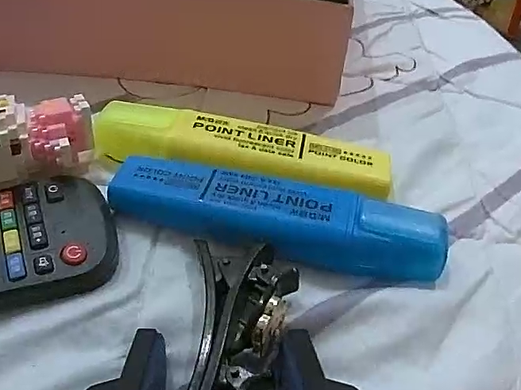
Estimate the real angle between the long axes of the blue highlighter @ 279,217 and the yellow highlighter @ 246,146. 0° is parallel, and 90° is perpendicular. 7°.
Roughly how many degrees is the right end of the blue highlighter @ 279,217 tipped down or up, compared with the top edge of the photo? 14° down.
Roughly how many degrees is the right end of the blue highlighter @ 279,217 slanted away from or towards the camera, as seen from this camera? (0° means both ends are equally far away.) 6° towards the camera.
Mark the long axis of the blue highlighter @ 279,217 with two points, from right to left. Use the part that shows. 447,261 and 110,174
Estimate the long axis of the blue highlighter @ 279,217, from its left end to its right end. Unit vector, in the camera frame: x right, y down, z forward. x=0.96, y=0.24, z=-0.14
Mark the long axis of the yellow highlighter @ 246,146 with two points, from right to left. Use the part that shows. 398,174 and 92,123
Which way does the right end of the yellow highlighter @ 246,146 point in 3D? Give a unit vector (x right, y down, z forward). x=0.98, y=0.17, z=-0.04
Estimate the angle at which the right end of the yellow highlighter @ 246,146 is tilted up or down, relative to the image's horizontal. 9° down.
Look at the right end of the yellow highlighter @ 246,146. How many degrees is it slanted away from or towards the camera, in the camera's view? 5° towards the camera.
